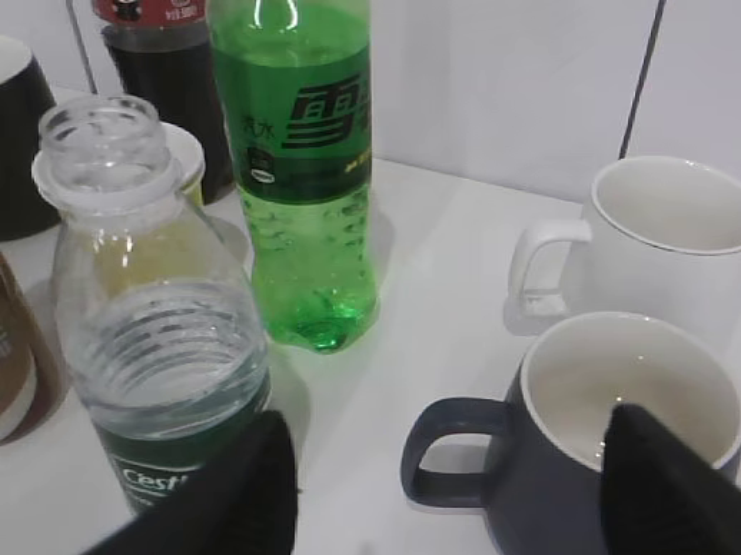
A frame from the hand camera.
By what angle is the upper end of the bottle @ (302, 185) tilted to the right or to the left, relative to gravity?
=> 0 deg
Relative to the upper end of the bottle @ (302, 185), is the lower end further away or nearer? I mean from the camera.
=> further away
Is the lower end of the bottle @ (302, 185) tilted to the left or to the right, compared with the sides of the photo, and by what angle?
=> 7 deg right
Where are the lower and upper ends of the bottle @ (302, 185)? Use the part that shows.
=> (322, 351) and (279, 0)
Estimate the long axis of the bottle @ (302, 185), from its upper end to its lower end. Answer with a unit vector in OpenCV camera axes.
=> [0.03, 0.76, 0.65]
